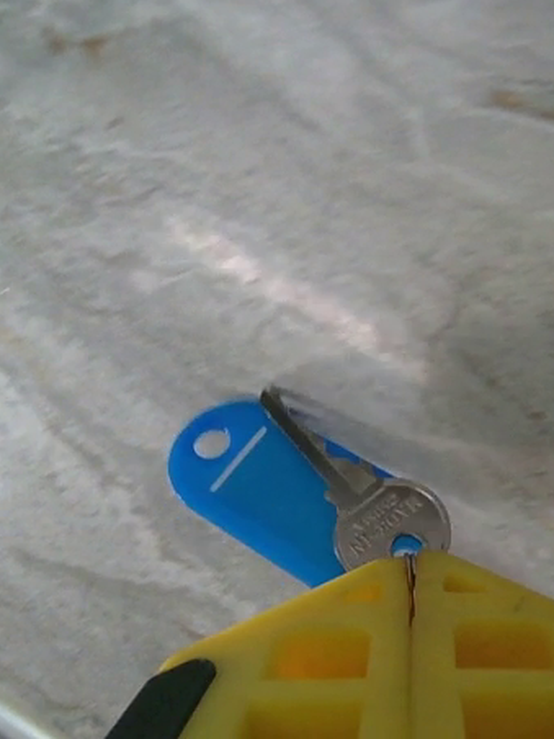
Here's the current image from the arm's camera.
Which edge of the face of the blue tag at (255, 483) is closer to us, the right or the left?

The right edge.

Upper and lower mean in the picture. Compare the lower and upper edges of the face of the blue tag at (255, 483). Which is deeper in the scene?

The upper edge.

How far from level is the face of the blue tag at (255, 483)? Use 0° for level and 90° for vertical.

51°.

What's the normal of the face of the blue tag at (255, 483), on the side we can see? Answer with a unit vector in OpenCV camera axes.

(-0.19, -0.47, -0.87)

